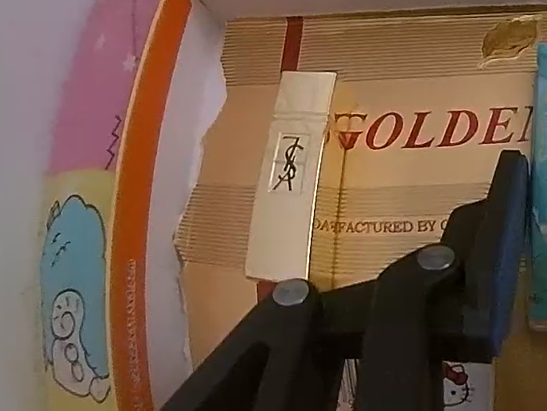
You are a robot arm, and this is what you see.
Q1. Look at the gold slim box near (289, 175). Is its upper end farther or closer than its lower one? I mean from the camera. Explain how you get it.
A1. Ends: upper (312, 66); lower (275, 284)
Axis, lower to upper (right, down, forward): [0.20, -0.94, 0.27]
Result: Farther

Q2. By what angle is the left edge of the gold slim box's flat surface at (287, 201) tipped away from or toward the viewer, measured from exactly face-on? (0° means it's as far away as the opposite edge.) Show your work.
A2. Normal (right, down, forward): [-0.41, -0.32, -0.85]
Result: Away by 24 degrees

